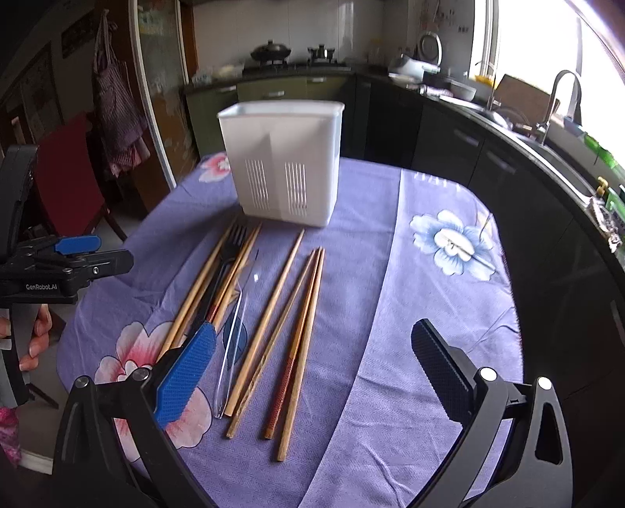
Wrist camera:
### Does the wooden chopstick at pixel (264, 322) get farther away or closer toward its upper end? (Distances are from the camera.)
farther away

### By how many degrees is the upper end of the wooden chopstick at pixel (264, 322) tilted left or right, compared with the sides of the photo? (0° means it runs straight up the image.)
22° right

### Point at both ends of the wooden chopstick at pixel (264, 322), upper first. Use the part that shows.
(303, 229) and (227, 415)

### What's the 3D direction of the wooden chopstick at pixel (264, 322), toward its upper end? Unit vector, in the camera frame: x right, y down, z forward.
[0.26, -0.72, 0.64]

